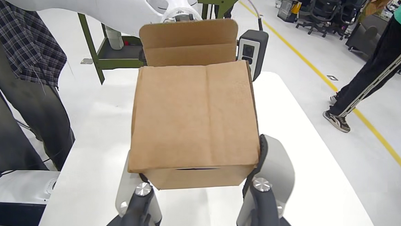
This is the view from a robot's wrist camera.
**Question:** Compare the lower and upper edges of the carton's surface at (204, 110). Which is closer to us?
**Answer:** the lower edge

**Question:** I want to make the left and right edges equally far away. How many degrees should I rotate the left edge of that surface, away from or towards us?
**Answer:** turn it 2 degrees towards us

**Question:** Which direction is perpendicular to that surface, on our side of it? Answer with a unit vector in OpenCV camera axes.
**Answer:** (-0.05, -0.45, -0.89)

